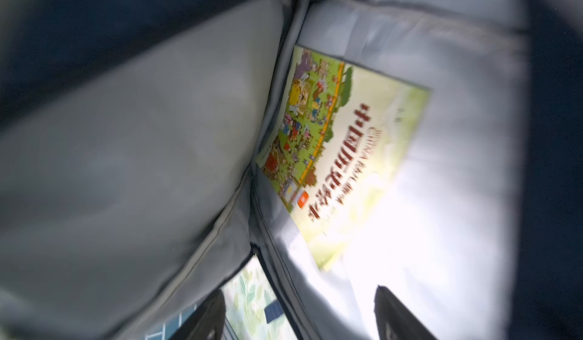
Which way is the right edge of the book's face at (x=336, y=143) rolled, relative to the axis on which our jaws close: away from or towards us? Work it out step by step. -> Normal (right, down, forward): [-0.79, 0.01, -0.62]
Line between the fingertips: [1.00, 0.00, -0.01]
Result: towards us
